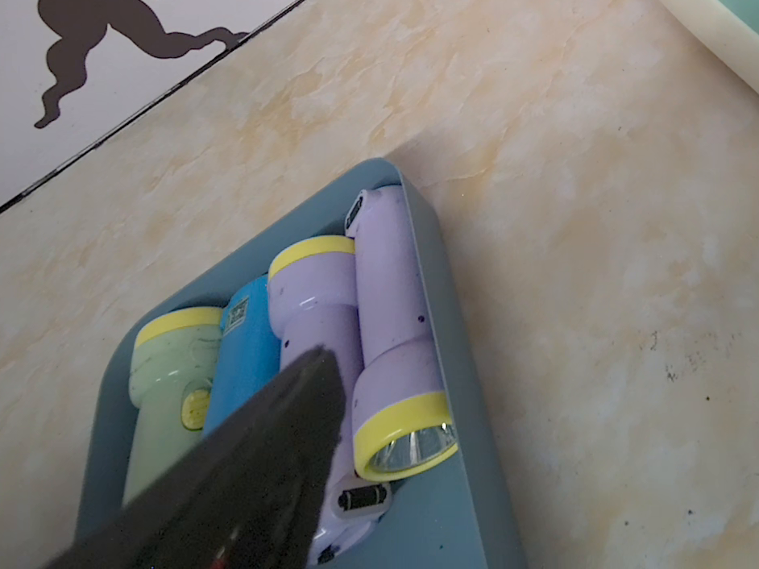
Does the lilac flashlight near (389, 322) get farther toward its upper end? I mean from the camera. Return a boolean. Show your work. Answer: Ends: upper (377, 187); lower (403, 478)
Axis, lower to upper (right, down, forward): [-0.12, -0.81, 0.58]
Result: true
